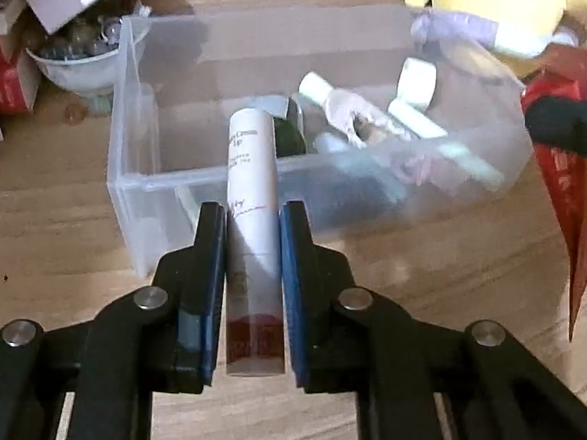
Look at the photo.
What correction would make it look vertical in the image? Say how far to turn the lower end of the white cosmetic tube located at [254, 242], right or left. turn it left by 1°
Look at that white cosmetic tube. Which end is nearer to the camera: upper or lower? the lower end
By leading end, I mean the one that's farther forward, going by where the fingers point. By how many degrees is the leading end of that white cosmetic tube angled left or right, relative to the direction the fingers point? left by 1°
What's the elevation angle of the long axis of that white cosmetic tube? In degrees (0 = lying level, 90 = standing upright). 12°
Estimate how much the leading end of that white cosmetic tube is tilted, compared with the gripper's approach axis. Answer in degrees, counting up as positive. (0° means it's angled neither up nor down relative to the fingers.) 34
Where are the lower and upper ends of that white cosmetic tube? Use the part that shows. [257, 375] and [251, 108]
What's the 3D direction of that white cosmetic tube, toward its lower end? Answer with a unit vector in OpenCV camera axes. (0.07, 0.90, -0.43)
